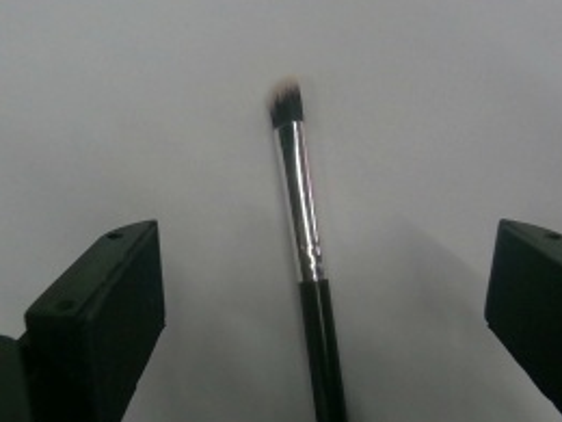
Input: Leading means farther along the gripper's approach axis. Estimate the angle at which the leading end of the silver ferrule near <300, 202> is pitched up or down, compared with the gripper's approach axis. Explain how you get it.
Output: Ends: upper <289, 122>; lower <312, 281>
Axis, lower to upper (right, down, forward): (-0.13, -0.98, 0.17)
Fingers: (0.00, -0.27, 0.96)
Result: up by 64 deg
